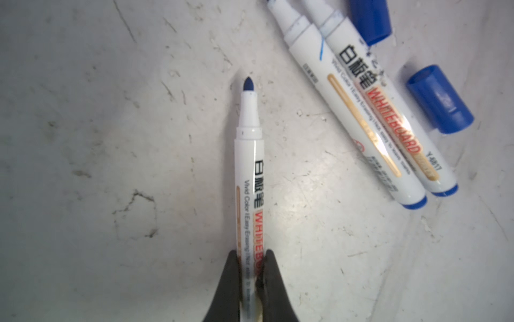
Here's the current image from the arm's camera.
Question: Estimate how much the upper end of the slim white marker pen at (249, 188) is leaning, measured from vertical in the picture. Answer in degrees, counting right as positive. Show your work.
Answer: Ends: upper (248, 77); lower (250, 321)
Result: 0

